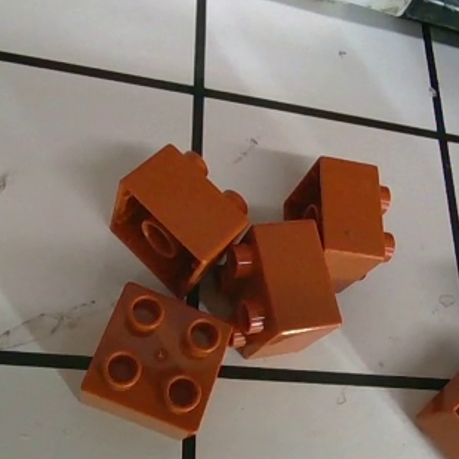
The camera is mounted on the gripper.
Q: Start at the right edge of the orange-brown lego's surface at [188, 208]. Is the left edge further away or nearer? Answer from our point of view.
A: Nearer
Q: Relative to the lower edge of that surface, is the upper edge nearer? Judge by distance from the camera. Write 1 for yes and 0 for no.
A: 0
